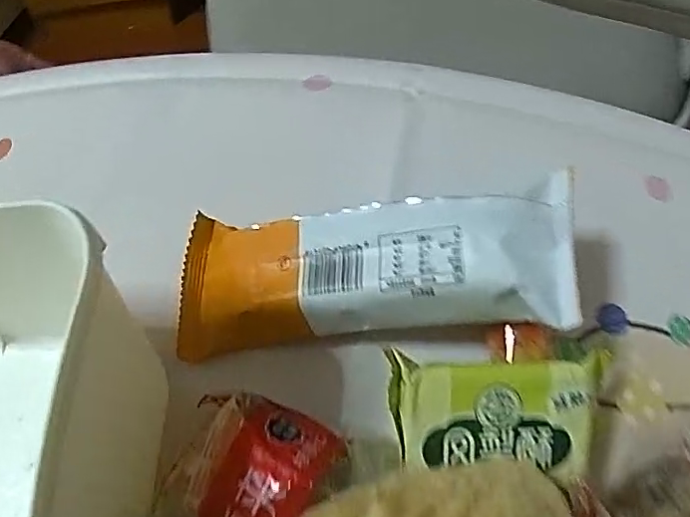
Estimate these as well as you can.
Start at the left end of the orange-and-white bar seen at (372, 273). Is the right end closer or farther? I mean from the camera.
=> Closer
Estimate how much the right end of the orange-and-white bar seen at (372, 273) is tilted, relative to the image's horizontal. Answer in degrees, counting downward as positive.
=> -7
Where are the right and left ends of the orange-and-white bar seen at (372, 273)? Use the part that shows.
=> (576, 256) and (170, 308)
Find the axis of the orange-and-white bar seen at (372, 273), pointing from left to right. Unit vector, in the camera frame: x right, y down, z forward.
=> (0.96, -0.13, -0.25)
